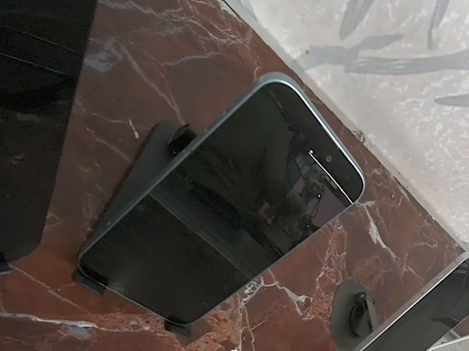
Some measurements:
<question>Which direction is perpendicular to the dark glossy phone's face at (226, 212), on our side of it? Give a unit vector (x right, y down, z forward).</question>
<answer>(-0.06, 0.50, -0.86)</answer>
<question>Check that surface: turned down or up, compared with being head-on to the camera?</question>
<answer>down</answer>
